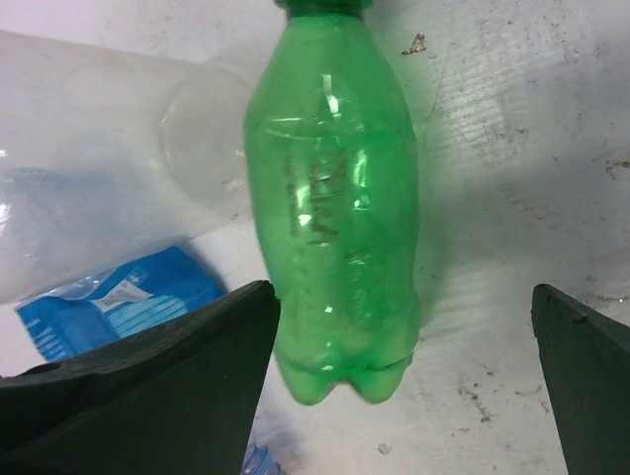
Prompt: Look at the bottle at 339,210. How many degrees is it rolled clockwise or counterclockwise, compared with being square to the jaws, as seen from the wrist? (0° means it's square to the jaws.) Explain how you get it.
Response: Ends: upper 319,0; lower 360,405
Axis, lower to upper (right, down, forward): [-0.11, -0.98, -0.16]
Fingers: [0.16, -0.77, 0.62]
Result: Counterclockwise by 5 deg.

